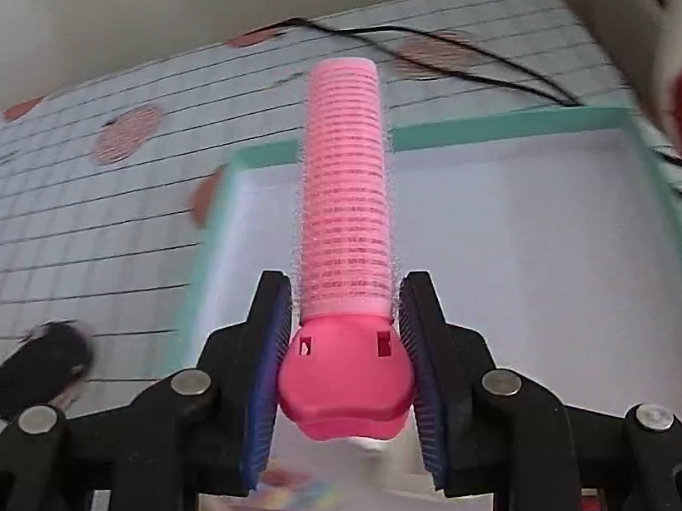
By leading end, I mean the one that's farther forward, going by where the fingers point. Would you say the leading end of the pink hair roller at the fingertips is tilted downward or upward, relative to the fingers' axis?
up
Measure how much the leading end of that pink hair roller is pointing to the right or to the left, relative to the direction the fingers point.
0 deg
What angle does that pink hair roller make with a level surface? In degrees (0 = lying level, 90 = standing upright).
8 deg
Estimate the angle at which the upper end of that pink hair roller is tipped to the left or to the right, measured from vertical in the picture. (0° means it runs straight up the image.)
left by 1 deg
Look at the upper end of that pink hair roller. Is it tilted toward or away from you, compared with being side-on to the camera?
away
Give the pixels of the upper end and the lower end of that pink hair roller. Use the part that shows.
(342,58) and (347,440)
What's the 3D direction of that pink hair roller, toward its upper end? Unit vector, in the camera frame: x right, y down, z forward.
(-0.01, -0.89, 0.46)
